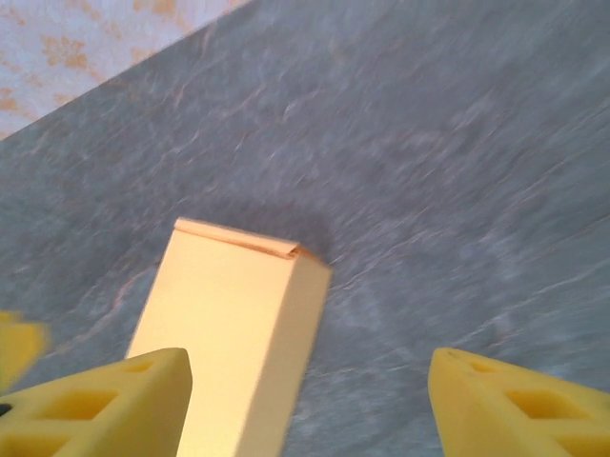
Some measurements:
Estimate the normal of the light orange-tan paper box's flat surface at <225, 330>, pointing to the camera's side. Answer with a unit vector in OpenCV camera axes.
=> (-0.44, -0.30, -0.85)
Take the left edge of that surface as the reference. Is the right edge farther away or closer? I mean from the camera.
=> Closer.
